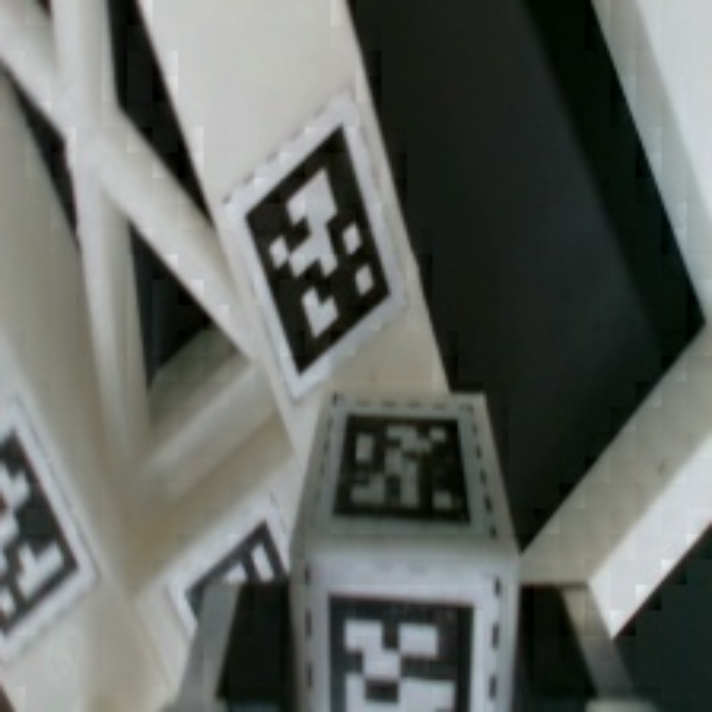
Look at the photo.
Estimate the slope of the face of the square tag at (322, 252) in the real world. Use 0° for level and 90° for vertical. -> 1 deg
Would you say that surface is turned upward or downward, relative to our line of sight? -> down
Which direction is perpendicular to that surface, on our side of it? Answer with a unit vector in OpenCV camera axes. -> x=0.04, y=0.36, z=-0.93
